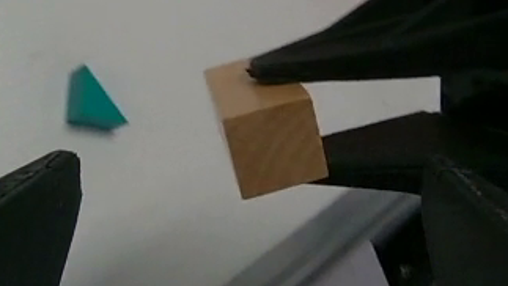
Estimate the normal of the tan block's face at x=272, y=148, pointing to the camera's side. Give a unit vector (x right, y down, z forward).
x=0.16, y=0.39, z=-0.91
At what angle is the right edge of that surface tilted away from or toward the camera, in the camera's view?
12° away from the camera
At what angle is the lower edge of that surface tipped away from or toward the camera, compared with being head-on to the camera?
24° away from the camera
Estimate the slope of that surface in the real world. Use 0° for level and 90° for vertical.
44°
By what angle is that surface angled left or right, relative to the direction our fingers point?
13° right
